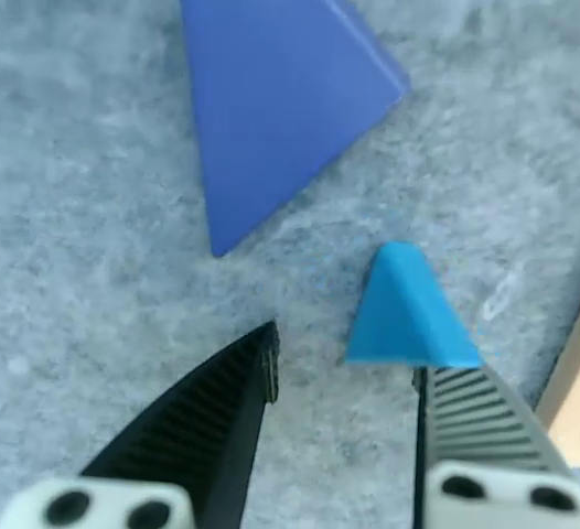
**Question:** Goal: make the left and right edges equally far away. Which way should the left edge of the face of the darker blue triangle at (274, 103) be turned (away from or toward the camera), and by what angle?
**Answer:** turn it toward the camera by 5°

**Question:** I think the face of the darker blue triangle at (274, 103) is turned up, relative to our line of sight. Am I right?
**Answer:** nope

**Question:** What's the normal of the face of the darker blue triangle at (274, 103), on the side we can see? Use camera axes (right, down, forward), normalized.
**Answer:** [-0.06, 0.61, -0.79]

